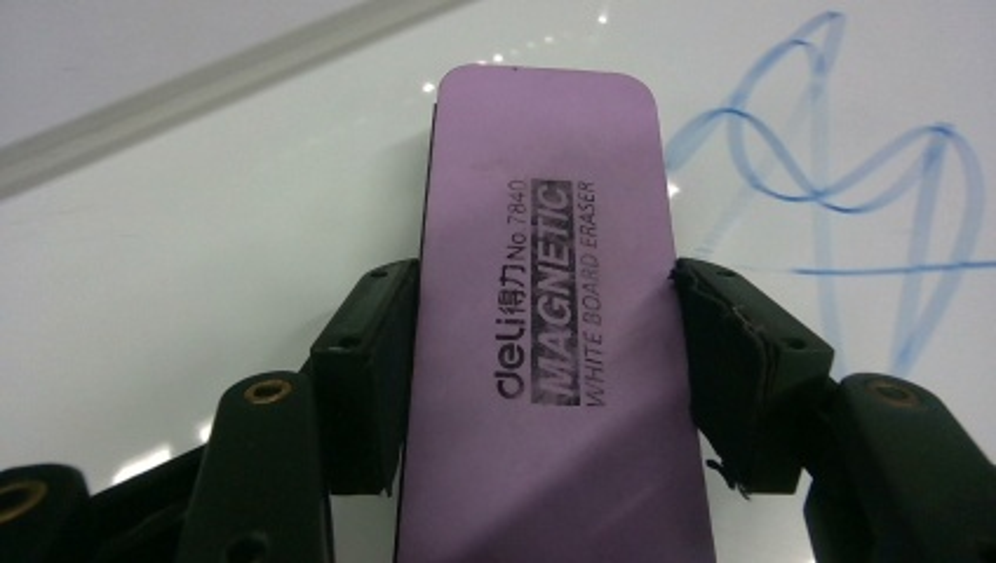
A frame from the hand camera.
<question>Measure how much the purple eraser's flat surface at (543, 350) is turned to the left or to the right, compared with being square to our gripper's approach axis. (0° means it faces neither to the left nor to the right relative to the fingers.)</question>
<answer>Right by 3 degrees.</answer>
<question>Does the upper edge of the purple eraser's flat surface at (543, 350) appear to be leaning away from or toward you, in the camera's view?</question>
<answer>Away.</answer>
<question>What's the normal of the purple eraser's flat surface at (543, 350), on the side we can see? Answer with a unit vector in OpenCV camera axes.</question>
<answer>x=0.05, y=-0.37, z=-0.93</answer>
